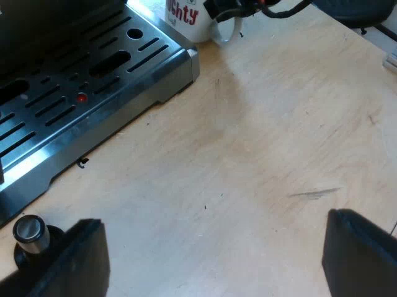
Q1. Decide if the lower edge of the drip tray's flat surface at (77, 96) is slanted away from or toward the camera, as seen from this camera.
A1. toward

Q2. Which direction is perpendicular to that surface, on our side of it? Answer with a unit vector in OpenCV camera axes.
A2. [0.15, -0.52, -0.84]

